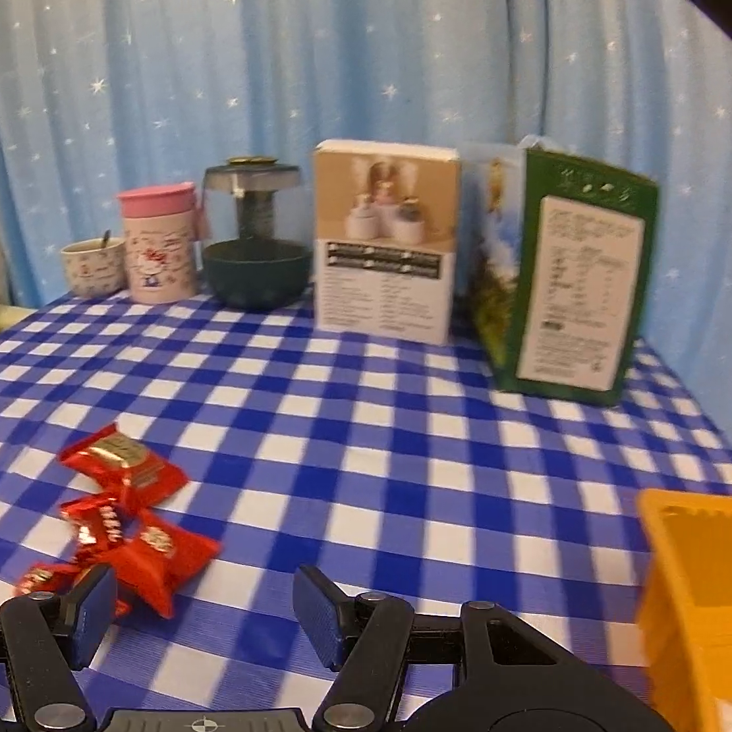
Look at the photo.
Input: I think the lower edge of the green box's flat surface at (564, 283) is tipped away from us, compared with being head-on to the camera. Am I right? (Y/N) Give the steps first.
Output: Normal (right, down, forward): (-0.04, 0.44, -0.90)
Result: Y
